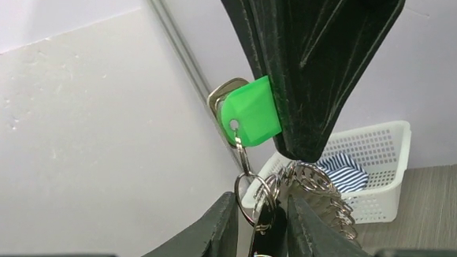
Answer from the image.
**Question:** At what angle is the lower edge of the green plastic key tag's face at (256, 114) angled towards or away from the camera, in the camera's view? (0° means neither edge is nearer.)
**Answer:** 9 deg towards the camera

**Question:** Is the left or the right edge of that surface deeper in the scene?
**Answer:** The right edge

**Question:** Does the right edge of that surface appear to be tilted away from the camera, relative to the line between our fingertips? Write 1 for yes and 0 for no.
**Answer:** 1

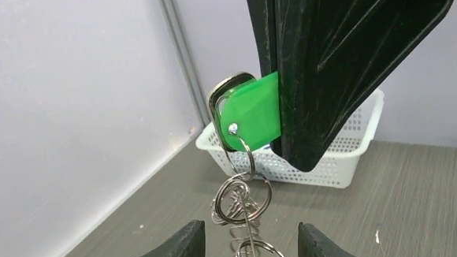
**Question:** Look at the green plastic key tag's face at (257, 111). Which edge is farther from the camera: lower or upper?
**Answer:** The lower edge

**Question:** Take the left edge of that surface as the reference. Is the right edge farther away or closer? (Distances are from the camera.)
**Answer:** Farther away

